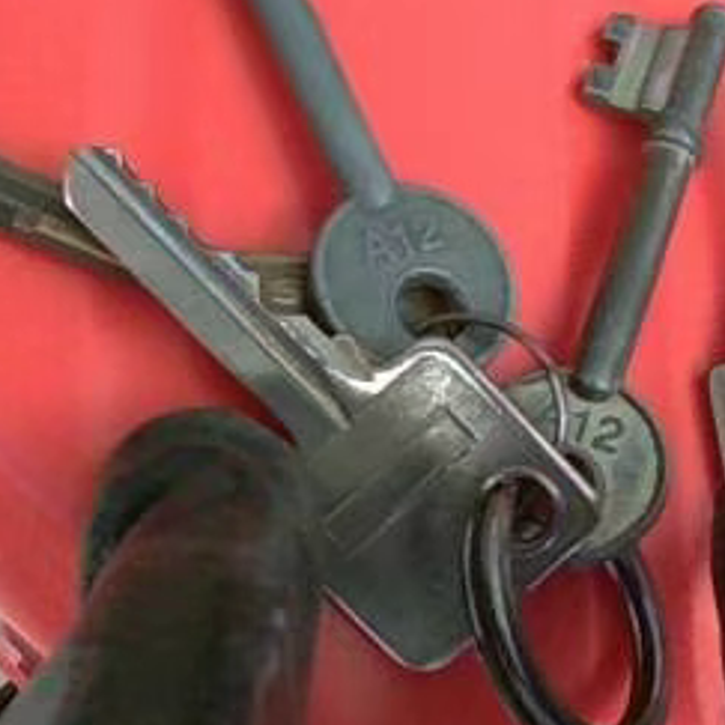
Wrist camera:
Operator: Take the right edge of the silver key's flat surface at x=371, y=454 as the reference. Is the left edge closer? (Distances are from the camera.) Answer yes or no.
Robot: yes
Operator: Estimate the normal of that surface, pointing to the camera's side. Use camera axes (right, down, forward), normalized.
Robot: (0.23, -0.15, -0.96)
